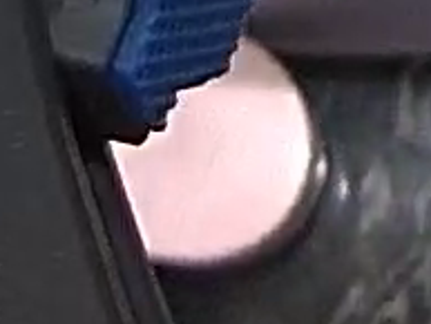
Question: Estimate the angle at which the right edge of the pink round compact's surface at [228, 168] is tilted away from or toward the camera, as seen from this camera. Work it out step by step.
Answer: Normal (right, down, forward): [-0.21, -0.17, -0.96]
Result: 12° toward the camera

